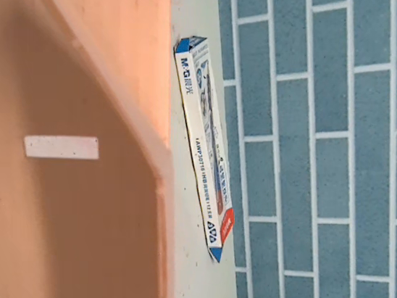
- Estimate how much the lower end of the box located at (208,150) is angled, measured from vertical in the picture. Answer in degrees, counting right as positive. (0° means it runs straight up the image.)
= 9
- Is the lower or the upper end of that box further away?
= The lower end
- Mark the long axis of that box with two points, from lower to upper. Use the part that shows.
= (225,260) and (190,37)
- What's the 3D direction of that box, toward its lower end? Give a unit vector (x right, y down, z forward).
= [0.16, 0.93, 0.32]
